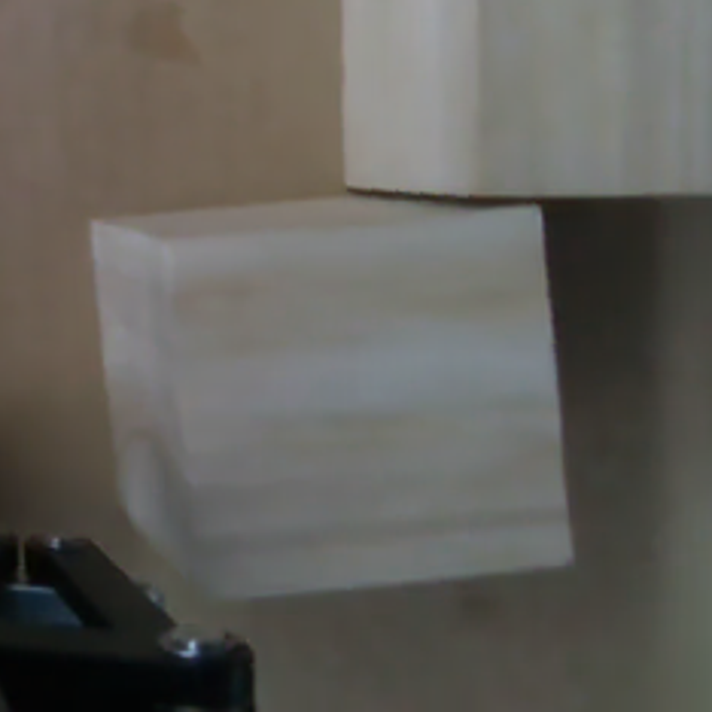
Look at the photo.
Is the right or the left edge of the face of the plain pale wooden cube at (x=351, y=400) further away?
Right.
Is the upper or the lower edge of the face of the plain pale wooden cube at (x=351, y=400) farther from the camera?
Lower.
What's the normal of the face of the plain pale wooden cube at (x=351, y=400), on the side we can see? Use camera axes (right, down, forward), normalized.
x=0.34, y=0.12, z=-0.93
